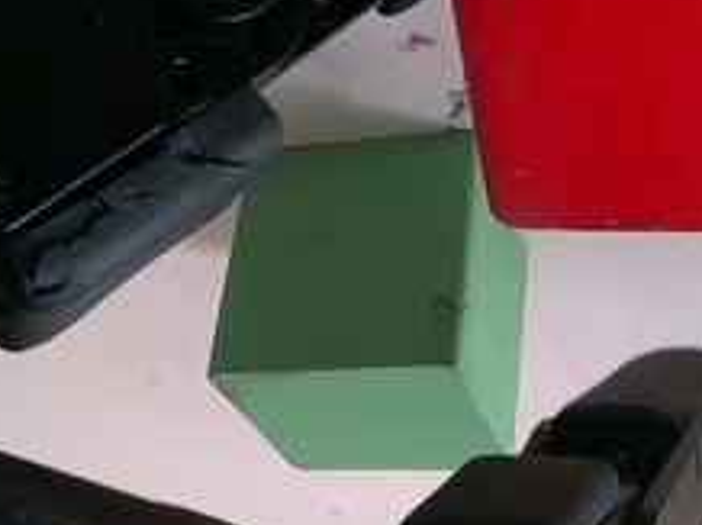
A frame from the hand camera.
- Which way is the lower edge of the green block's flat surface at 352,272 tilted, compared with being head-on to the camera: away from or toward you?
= toward me
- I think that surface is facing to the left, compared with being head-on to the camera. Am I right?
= yep
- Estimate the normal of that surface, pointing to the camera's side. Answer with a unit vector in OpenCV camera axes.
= [-0.29, -0.53, -0.80]
